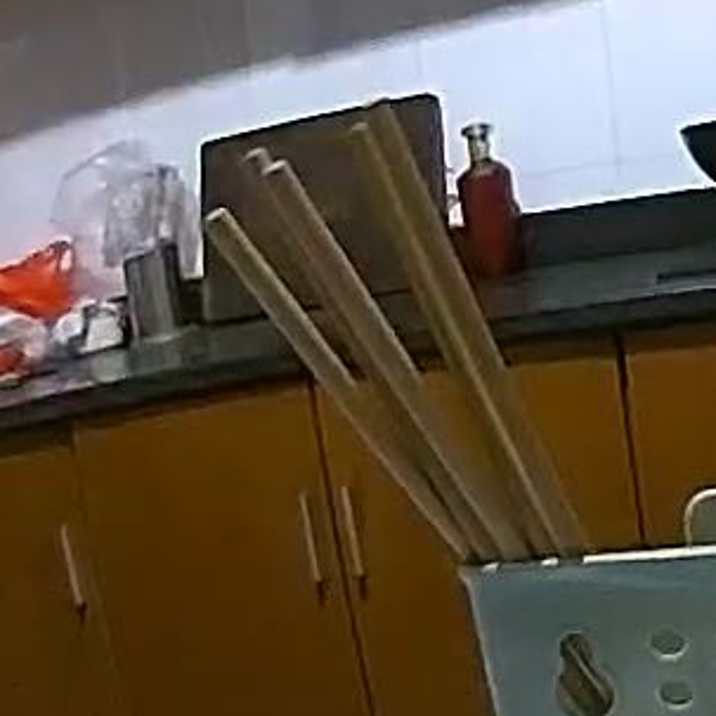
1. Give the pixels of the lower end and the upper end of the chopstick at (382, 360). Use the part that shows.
(507, 565) and (262, 153)
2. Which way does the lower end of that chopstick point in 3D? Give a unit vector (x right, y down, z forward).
x=0.51, y=0.81, z=0.30
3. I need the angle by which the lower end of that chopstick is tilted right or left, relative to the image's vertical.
right by 31 degrees
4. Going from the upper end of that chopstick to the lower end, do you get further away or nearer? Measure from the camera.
further away
